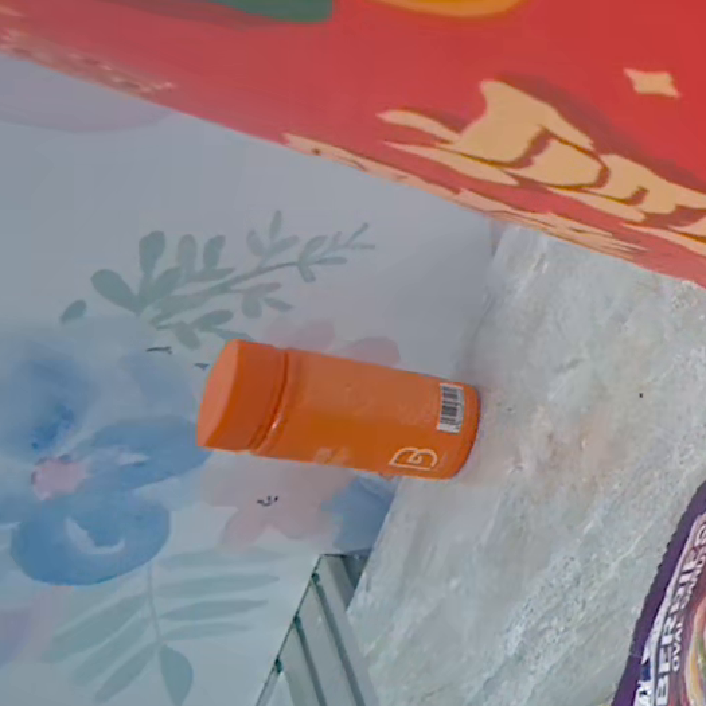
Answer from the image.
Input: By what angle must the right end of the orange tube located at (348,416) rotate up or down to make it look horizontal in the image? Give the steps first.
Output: Ends: right (473,440); left (203,389)
Result: Turn it 11° up
